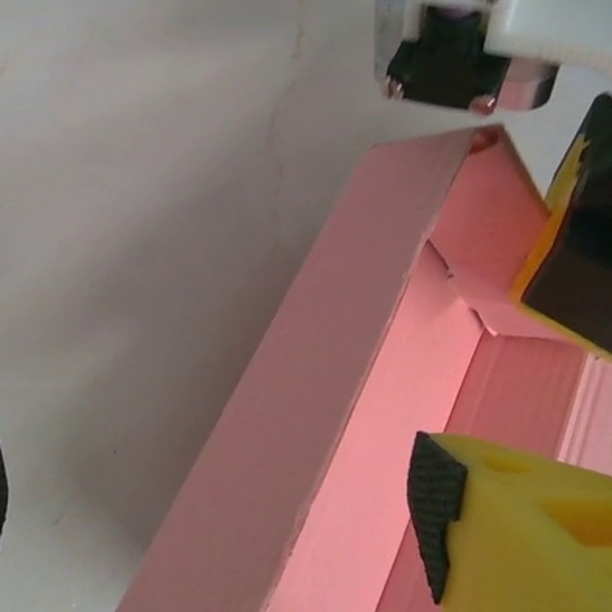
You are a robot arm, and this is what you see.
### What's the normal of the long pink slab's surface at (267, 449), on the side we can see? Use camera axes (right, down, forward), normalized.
x=-0.48, y=-0.53, z=-0.70

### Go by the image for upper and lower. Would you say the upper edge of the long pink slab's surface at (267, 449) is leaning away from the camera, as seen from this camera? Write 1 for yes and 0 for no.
1

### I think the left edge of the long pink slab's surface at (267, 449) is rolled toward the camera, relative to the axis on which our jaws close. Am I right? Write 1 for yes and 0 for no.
0

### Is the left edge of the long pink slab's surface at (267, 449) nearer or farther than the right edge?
farther

